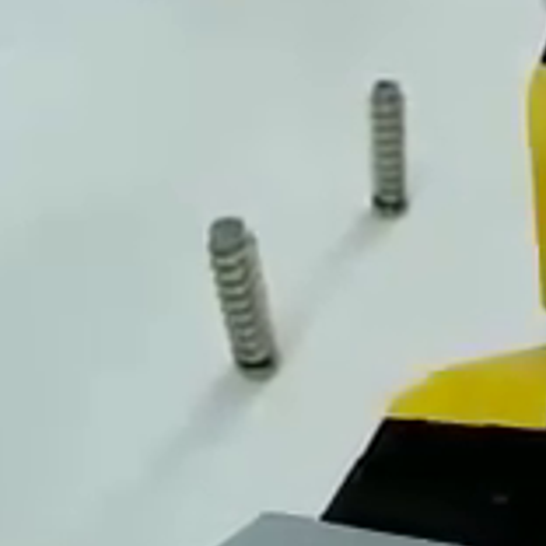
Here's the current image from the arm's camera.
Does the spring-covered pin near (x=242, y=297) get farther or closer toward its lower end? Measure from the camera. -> farther
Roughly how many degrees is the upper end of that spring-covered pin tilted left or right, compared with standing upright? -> 3 degrees right
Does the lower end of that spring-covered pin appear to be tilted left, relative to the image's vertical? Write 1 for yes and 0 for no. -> 0
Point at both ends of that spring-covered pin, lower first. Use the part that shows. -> (x=261, y=377) and (x=226, y=217)
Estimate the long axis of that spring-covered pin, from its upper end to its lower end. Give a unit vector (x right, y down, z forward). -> x=0.10, y=0.75, z=0.65
